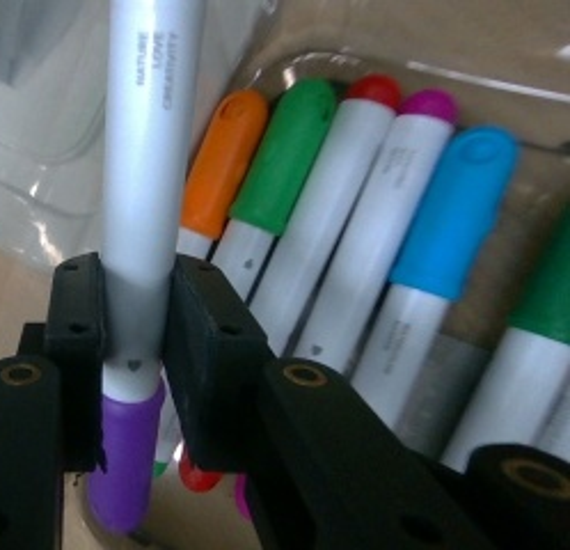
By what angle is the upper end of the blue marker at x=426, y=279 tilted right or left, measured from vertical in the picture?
24 deg right

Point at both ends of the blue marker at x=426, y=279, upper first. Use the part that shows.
x=494, y=127 and x=366, y=415

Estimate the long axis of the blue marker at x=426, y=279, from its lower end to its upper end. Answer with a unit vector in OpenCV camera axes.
x=0.36, y=-0.93, z=0.03

